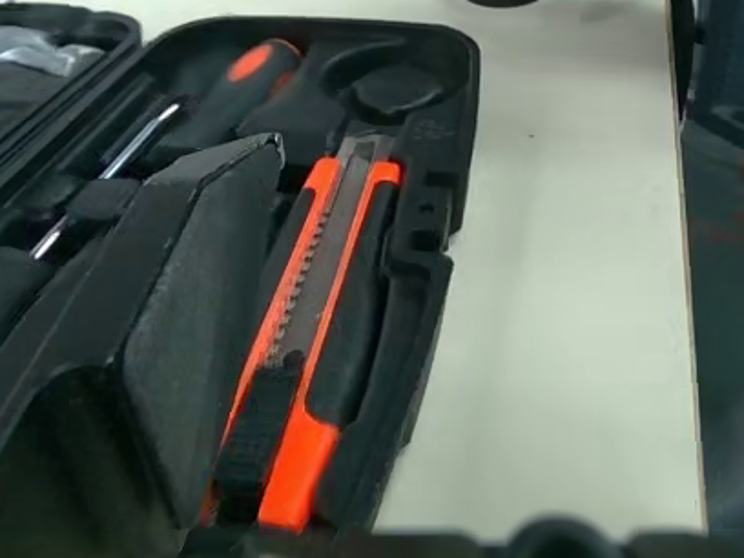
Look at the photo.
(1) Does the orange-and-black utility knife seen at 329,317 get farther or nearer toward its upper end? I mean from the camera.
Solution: Farther.
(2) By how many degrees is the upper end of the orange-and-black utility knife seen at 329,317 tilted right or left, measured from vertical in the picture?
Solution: Right by 9°.
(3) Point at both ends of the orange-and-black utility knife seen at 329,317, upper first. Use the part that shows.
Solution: 360,131 and 294,530
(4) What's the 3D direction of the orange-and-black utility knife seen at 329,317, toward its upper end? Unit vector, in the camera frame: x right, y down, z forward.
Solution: (0.07, -0.71, 0.70)
